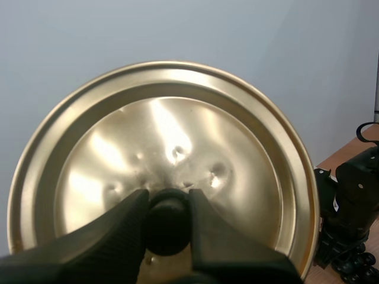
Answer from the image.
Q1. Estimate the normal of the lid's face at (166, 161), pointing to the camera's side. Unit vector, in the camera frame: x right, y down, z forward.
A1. x=0.00, y=-0.01, z=-1.00

